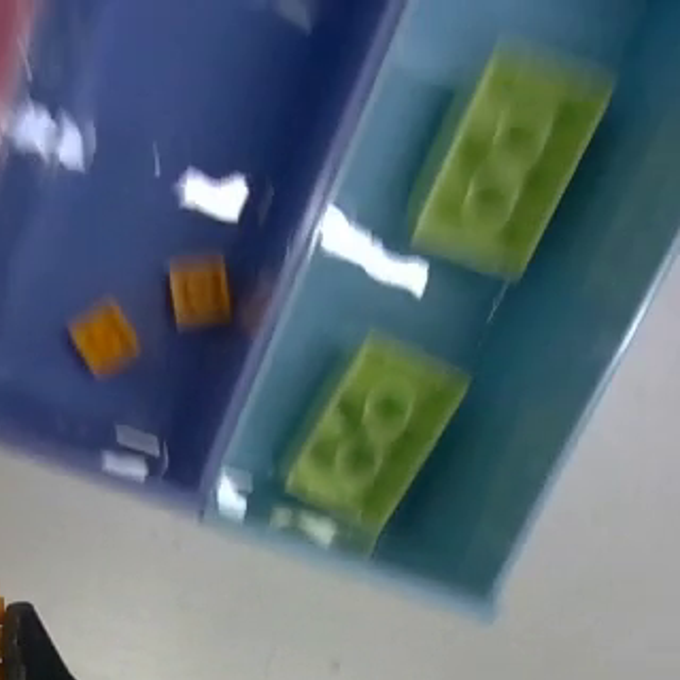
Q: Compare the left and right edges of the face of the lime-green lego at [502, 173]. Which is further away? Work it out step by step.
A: Normal (right, down, forward): [0.22, 0.02, -0.98]
Result: The right edge
